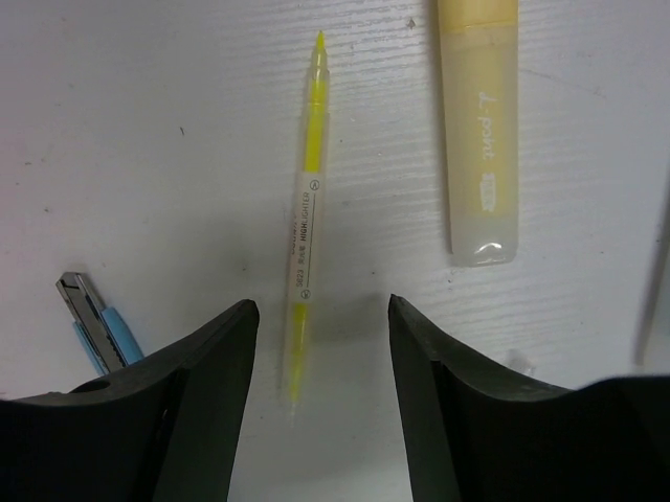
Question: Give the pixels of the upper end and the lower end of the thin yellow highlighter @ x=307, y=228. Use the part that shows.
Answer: x=324, y=33 and x=290, y=414

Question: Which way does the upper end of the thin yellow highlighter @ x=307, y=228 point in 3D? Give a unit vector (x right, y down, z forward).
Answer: (0.10, -0.96, -0.25)

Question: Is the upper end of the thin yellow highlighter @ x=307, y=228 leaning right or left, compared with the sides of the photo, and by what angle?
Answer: 5° right

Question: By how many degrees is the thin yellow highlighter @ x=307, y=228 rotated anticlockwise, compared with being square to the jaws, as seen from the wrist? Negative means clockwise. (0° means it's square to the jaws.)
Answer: -8

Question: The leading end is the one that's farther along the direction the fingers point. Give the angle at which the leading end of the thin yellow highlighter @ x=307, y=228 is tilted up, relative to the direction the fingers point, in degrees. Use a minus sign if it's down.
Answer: 55

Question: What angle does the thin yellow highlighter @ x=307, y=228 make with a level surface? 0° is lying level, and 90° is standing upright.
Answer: 0°

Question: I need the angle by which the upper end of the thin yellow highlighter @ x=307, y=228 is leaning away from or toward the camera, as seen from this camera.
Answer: 14° toward the camera

